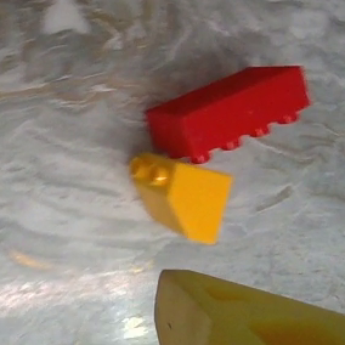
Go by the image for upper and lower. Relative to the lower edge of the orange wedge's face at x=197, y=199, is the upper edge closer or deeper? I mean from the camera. closer
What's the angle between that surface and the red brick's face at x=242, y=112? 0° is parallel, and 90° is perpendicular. 2 degrees
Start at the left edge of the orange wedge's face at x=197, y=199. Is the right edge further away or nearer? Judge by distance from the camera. further away
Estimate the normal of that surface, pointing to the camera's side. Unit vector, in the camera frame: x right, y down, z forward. [0.51, 0.20, -0.84]
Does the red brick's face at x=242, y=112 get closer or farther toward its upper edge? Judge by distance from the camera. closer
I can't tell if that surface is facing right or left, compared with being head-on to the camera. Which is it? right
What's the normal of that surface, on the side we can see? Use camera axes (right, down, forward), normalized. [0.53, 0.23, -0.81]
